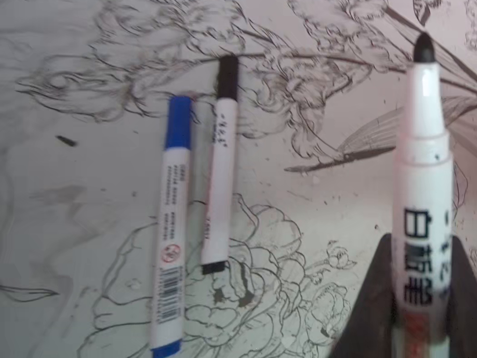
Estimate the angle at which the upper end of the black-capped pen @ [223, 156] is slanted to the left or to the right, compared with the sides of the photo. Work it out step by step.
Ends: upper [229, 54]; lower [215, 272]
Result: 4 degrees to the right
